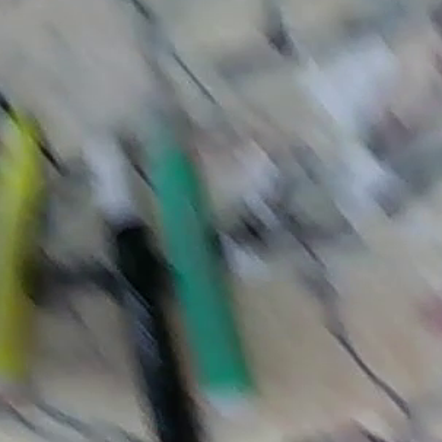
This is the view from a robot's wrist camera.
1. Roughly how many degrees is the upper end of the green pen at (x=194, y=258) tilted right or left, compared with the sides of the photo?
Left by 14 degrees
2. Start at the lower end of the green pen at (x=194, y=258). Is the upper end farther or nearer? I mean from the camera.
Farther
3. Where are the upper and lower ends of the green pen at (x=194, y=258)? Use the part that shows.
(x=159, y=115) and (x=231, y=399)
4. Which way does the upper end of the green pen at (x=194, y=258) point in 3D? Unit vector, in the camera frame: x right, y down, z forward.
x=-0.23, y=-0.90, z=0.38
